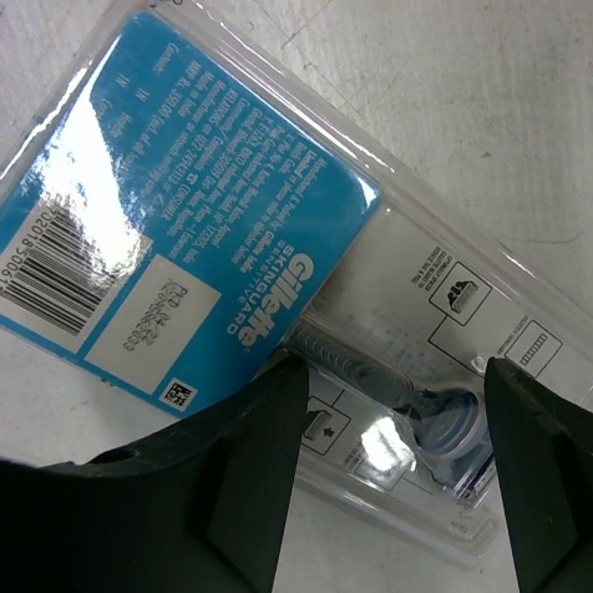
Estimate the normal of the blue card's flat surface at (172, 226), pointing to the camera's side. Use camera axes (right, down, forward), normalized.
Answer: (0.03, 0.22, -0.97)
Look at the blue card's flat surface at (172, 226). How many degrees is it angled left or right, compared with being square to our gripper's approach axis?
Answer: Right by 16°.
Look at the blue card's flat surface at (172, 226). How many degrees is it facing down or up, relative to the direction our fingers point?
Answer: Up by 36°.
